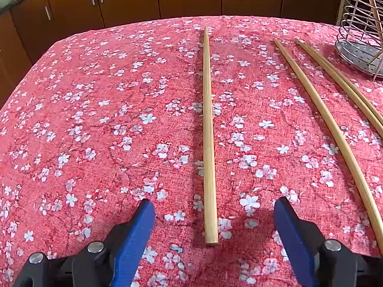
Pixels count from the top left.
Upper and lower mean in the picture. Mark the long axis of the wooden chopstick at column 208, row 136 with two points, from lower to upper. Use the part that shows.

column 211, row 245 and column 206, row 27

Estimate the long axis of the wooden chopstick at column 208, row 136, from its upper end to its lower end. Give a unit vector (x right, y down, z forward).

x=-0.03, y=0.79, z=-0.62

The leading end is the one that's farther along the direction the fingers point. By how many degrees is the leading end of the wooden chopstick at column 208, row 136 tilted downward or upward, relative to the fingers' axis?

37° up

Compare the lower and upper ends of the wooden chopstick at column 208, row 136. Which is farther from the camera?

upper

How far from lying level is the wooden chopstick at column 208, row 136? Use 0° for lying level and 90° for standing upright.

0°

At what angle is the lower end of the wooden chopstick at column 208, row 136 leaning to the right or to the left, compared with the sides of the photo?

1° right

